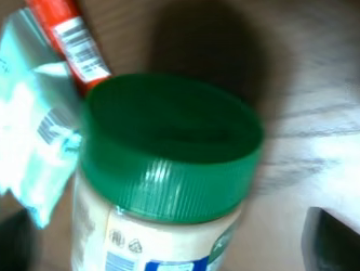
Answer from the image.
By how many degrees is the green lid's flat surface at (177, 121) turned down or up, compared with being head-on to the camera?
51 deg up
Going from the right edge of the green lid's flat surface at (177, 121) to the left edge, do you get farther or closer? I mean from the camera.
closer
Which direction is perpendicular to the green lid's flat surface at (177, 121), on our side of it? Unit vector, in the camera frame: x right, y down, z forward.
x=0.16, y=-0.74, z=-0.65
